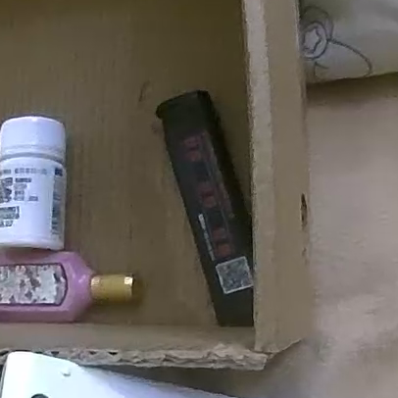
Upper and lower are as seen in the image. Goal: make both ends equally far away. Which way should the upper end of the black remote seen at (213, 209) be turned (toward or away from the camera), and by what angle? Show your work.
Ends: upper (183, 92); lower (242, 327)
Axis, lower to upper (right, down, forward): [-0.23, -0.93, 0.27]
Result: turn it toward the camera by 15 degrees

